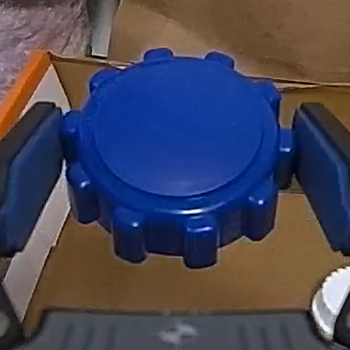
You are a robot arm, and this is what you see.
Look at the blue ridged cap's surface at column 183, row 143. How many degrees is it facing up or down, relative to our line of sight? 38 degrees up.
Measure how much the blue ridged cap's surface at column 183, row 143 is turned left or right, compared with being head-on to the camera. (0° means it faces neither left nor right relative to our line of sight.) 1 degree left.
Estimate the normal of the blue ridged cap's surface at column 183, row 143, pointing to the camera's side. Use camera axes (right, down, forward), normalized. x=-0.02, y=-0.57, z=-0.82
